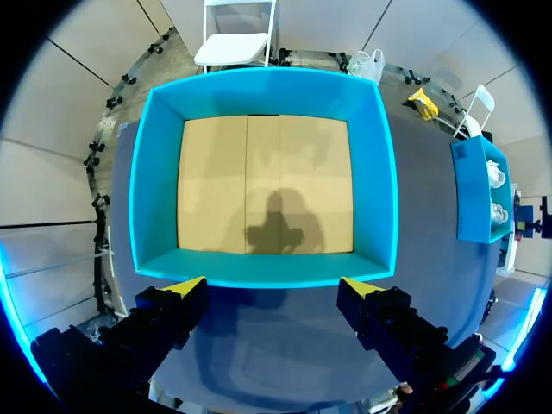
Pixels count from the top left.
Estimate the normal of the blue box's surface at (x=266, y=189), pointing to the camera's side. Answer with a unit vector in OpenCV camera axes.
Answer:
(0.02, -0.02, -1.00)
